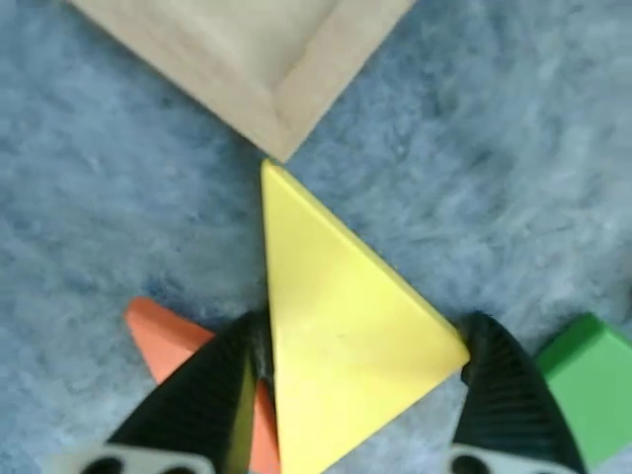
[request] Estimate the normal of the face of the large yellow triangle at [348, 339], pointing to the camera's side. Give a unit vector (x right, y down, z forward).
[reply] [-0.07, 0.42, -0.91]
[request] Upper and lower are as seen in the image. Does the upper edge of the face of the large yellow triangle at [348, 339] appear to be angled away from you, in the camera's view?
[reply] No
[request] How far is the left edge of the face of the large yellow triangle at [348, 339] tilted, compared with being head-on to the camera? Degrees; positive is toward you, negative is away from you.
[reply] 0
